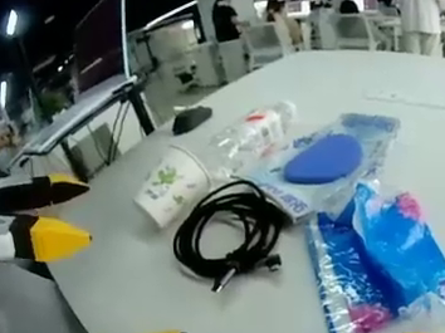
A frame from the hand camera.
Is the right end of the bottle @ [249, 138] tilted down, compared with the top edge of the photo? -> no
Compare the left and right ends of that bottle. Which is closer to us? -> left
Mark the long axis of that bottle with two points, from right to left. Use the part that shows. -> [294, 106] and [206, 173]
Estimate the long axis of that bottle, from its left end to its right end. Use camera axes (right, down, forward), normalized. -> (0.68, -0.56, 0.47)
